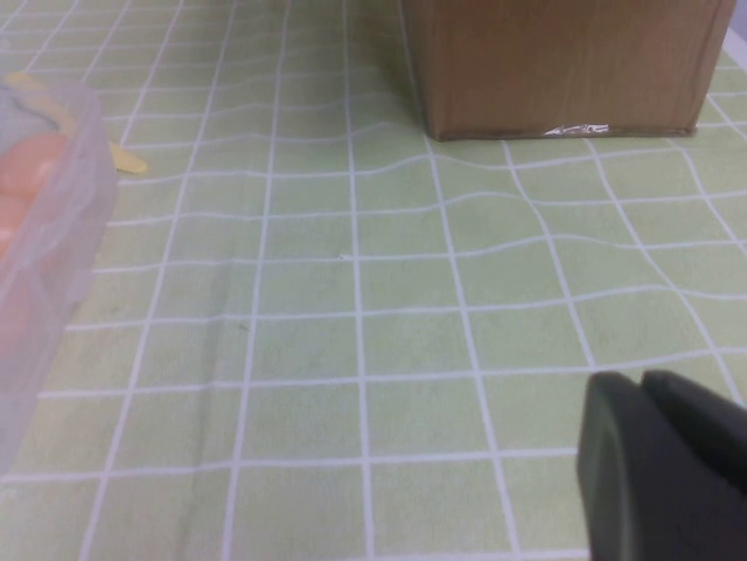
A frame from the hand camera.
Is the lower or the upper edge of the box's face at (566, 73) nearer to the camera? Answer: upper
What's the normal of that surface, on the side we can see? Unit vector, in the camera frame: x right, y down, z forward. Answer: [0.01, 0.63, -0.77]
